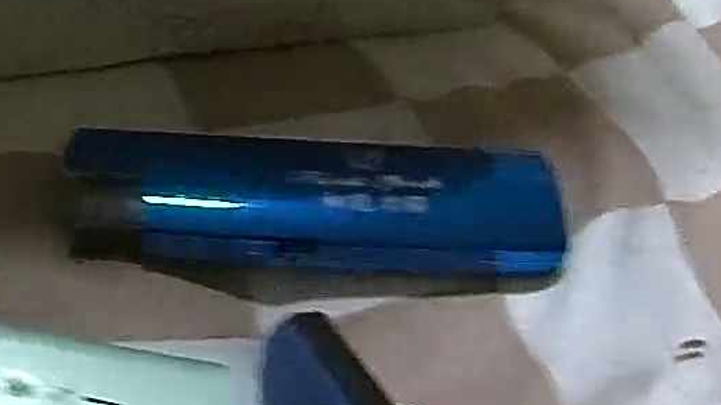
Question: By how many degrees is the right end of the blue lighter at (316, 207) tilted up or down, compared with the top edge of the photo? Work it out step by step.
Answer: Ends: right (568, 222); left (61, 185)
Result: down by 4 degrees

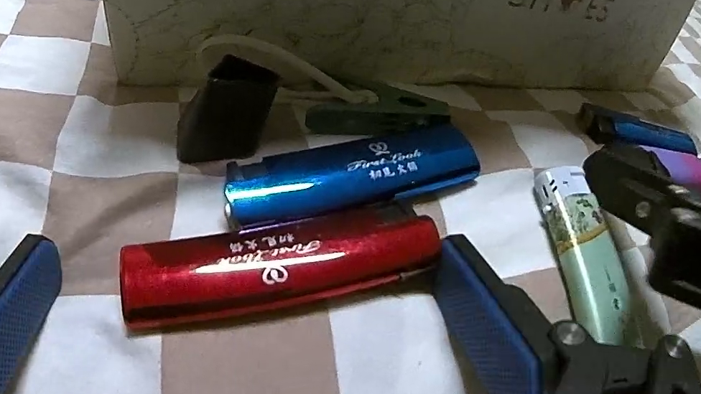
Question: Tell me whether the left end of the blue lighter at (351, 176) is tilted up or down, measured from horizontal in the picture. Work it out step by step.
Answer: Ends: left (224, 200); right (476, 147)
Result: down

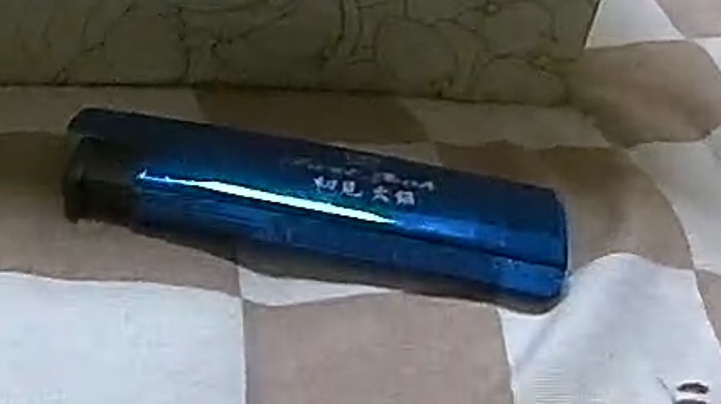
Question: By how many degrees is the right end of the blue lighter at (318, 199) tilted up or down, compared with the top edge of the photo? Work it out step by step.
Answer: Ends: right (569, 250); left (64, 155)
Result: down by 11 degrees

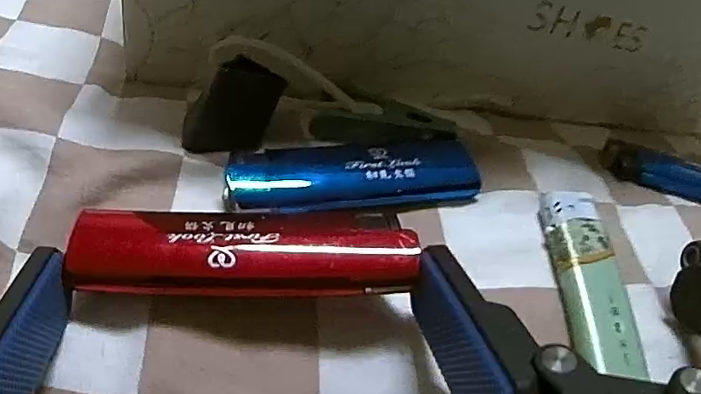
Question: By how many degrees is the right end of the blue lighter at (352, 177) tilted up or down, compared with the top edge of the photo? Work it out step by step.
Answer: Ends: right (479, 168); left (224, 183)
Result: up by 3 degrees

